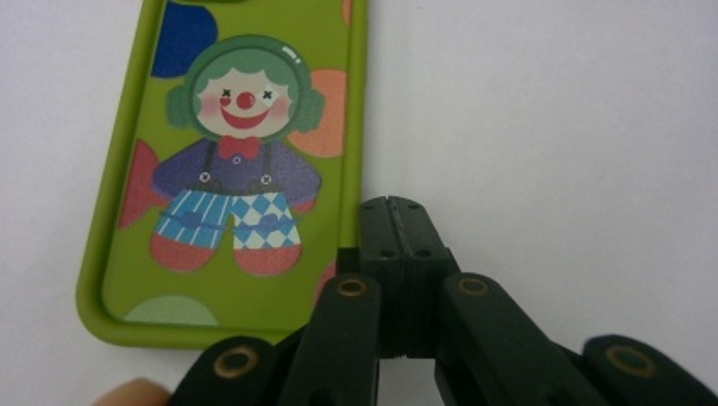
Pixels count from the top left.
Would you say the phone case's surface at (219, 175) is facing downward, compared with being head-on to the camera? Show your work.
Normal (right, down, forward): (0.00, -0.22, -0.97)
Result: no
